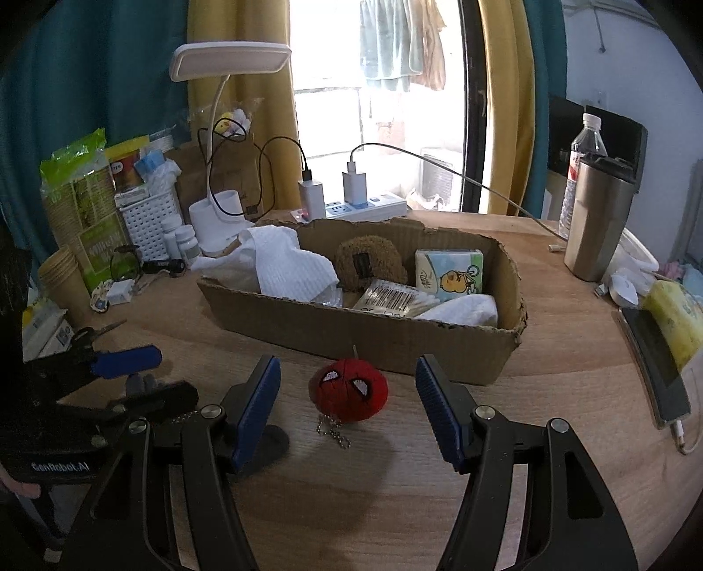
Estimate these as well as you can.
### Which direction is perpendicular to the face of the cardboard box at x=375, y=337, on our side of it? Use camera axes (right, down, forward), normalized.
(-0.29, 0.69, -0.66)

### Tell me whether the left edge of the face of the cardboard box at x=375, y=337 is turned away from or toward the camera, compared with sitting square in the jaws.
away

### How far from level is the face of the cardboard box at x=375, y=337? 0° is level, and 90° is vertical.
83 deg

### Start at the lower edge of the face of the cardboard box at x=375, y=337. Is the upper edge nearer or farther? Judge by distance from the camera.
nearer

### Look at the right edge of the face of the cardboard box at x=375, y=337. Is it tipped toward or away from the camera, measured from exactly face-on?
toward

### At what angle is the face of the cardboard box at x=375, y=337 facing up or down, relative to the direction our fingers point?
32 deg down

